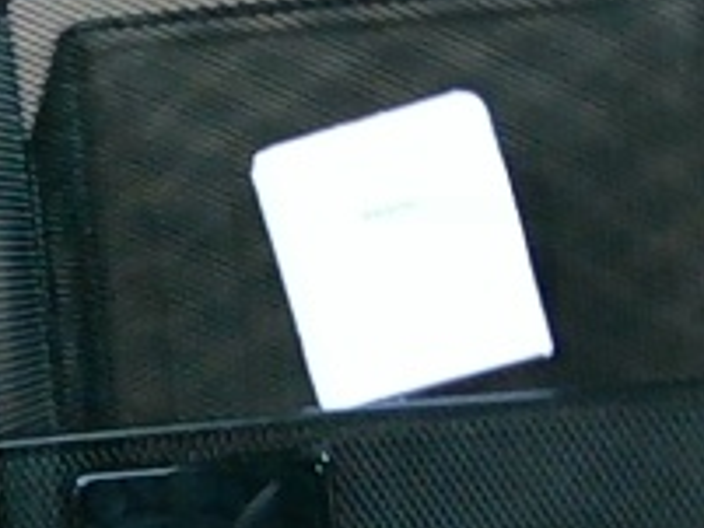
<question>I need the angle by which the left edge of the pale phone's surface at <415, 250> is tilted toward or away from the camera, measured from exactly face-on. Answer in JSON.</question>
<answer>{"direction": "away", "degrees": 2}</answer>
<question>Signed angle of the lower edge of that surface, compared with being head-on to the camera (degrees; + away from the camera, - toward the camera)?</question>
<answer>-3</answer>
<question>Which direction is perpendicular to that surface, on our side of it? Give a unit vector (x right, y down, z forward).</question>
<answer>[-0.08, -0.04, -1.00]</answer>
